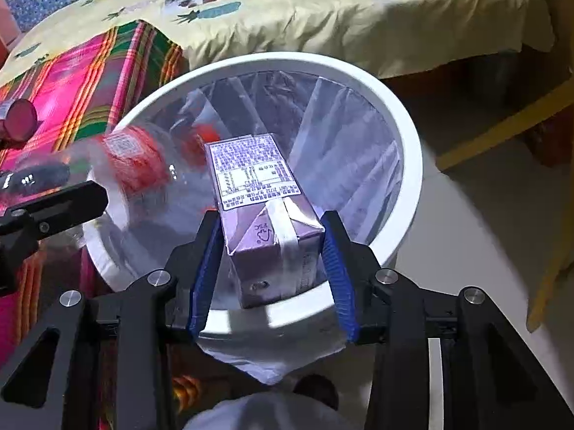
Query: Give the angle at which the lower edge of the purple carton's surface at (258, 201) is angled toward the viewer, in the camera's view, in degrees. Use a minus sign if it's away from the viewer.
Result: 40
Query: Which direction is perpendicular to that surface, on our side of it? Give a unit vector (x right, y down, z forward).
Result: (0.04, -0.62, -0.79)
